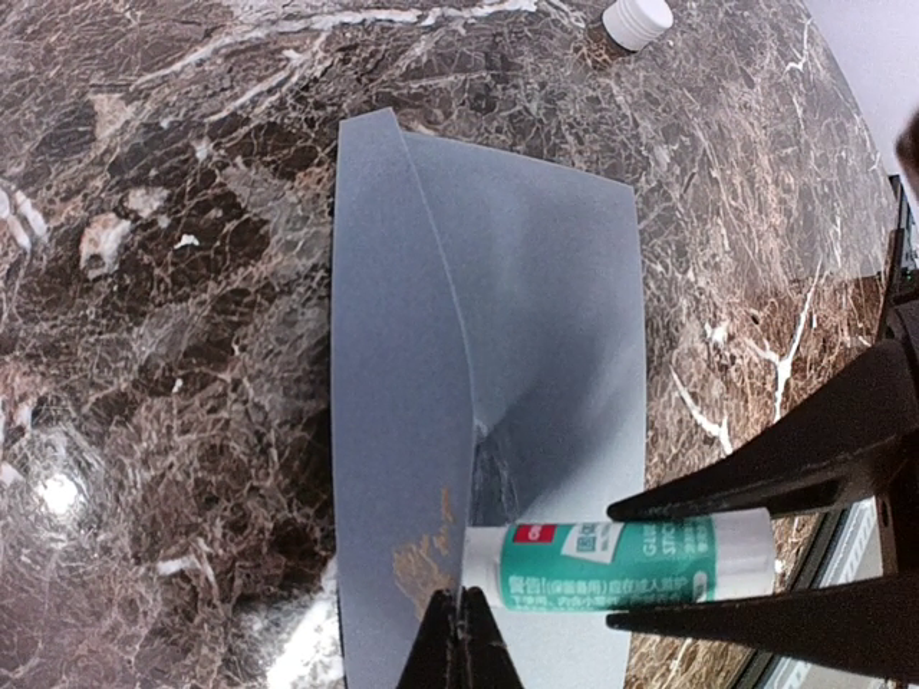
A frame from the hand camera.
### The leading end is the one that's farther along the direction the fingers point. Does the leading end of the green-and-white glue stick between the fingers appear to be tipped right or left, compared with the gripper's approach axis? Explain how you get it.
Ends: left <463, 565>; right <774, 554>
Axis, right to left (right, down, forward): [-0.92, 0.13, 0.38]
Fingers: [-0.02, -0.40, 0.92]
Result: Left

